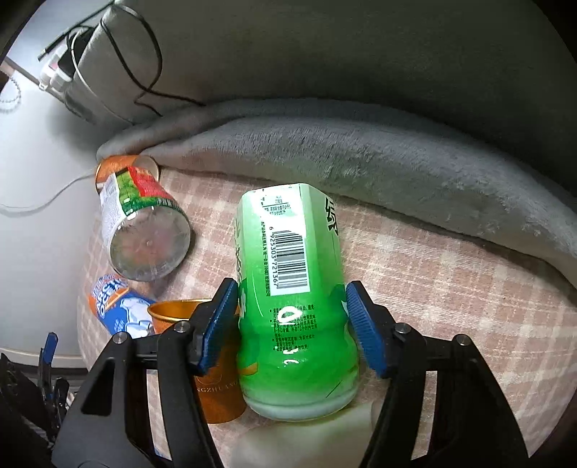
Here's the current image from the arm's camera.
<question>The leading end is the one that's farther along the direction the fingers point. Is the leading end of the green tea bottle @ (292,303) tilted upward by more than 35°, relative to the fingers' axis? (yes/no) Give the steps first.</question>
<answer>Ends: upper (283,184); lower (302,420)
Axis, lower to upper (right, down, forward): [-0.07, -0.94, 0.34]
Fingers: [0.00, -0.28, 0.96]
Result: Yes</answer>
